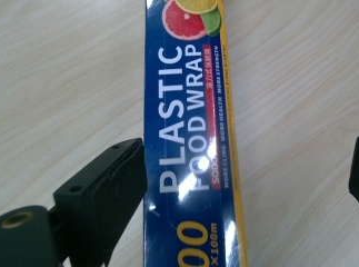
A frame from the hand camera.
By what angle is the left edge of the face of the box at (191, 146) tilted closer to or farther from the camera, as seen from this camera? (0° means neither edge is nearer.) Farther from the camera by 2°.
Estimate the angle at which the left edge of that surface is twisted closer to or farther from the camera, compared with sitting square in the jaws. Closer to the camera by 6°.
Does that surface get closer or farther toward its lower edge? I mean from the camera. Closer.
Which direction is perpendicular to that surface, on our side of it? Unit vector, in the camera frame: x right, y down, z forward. [-0.08, -0.25, -0.96]
